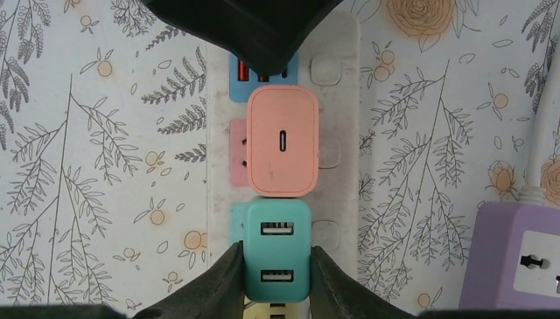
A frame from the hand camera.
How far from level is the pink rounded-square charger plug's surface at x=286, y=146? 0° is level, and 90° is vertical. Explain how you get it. Normal (right, down, forward): (0.06, -0.10, -0.99)
Up: (0.07, -0.09, -0.99)
Result: 1°
